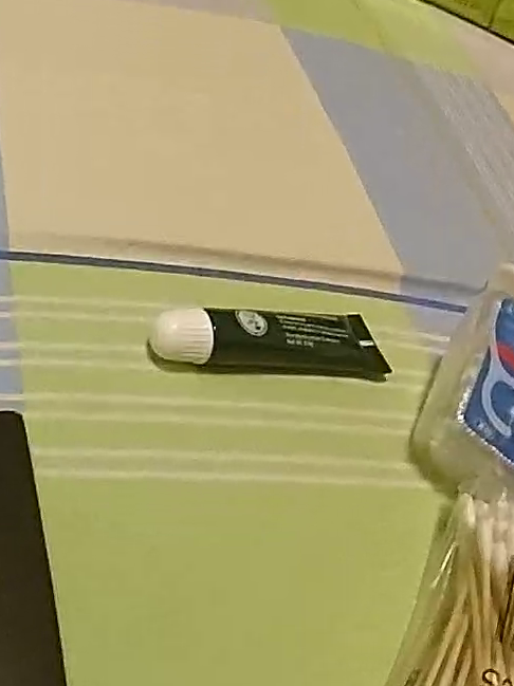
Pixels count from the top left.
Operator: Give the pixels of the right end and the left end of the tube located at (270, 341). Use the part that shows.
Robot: (390, 354) and (149, 333)
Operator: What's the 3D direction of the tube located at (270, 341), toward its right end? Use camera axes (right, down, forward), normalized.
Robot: [0.83, 0.04, 0.56]
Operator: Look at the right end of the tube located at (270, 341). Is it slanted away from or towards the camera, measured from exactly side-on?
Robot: Away
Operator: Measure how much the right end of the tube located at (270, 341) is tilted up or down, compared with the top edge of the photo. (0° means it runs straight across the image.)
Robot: 5° down
